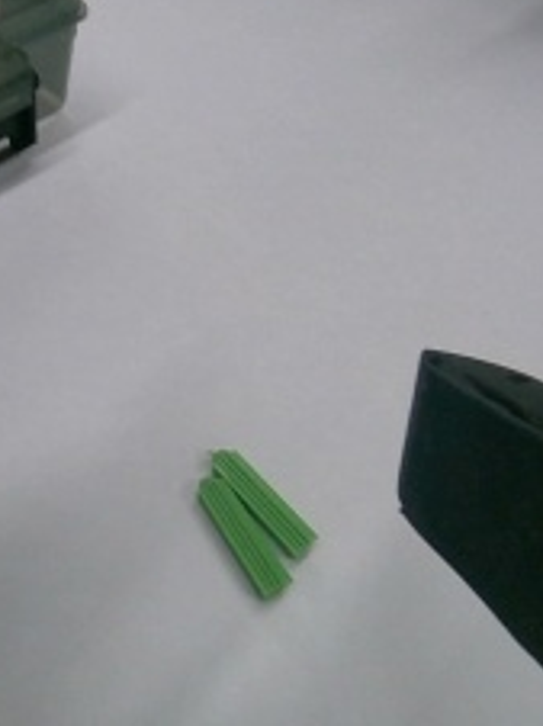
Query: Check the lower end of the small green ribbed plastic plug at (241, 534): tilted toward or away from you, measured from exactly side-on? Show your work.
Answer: Ends: lower (281, 592); upper (204, 480)
Axis, upper to lower (right, down, forward): (0.58, 0.75, -0.31)
Result: Toward
